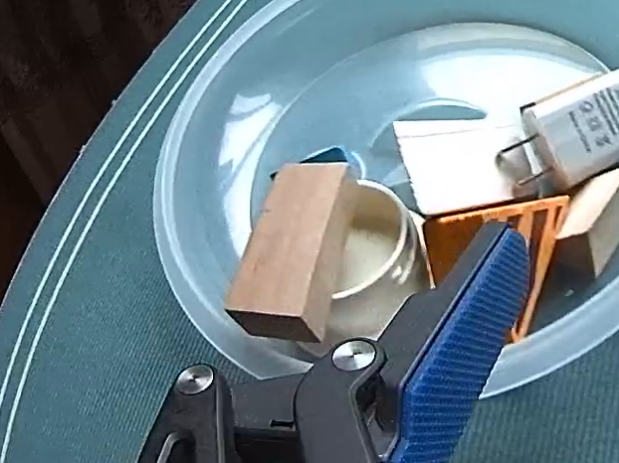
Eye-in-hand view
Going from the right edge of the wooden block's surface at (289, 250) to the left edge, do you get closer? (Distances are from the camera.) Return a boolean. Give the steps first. Normal (right, down, forward): [-0.39, -0.64, -0.66]
Result: False
